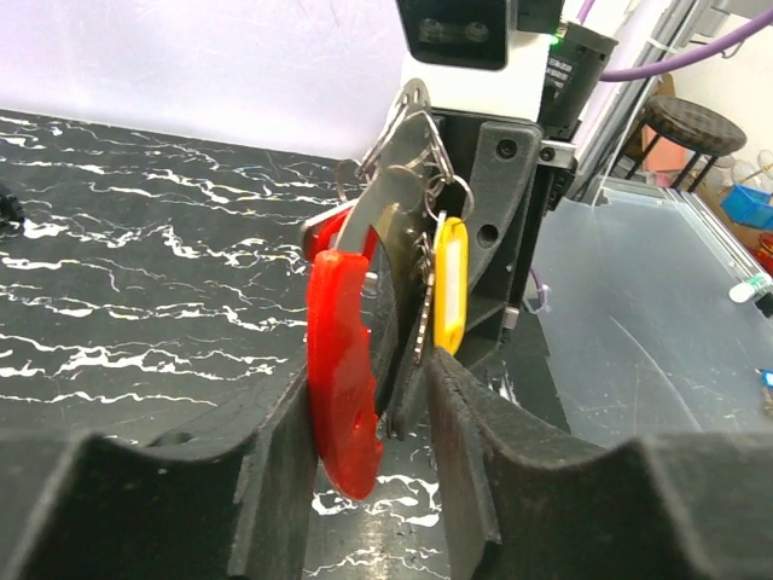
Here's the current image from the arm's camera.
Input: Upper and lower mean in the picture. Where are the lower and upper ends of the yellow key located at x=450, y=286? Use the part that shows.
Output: x=447, y=354 and x=453, y=218
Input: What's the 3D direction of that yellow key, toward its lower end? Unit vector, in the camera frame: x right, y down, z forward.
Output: (-0.04, 1.00, -0.02)
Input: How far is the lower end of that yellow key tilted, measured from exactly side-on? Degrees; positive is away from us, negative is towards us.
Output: -2
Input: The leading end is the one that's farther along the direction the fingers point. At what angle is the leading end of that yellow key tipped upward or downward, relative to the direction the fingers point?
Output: 39° upward
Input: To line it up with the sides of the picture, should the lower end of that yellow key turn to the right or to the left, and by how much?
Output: Turn it 2° to the right
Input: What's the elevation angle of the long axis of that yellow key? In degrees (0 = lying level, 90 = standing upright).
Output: 43°
